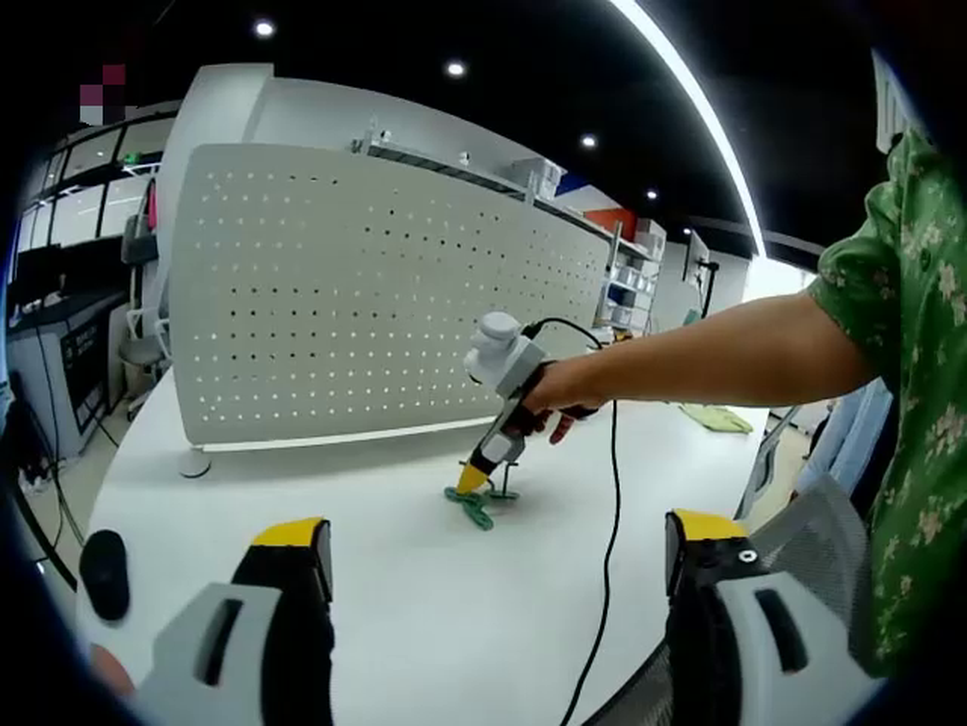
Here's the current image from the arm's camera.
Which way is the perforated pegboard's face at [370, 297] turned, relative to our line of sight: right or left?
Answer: right
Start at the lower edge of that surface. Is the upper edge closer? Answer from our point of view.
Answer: yes
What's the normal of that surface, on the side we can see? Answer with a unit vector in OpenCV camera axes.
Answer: [0.56, 0.33, -0.76]
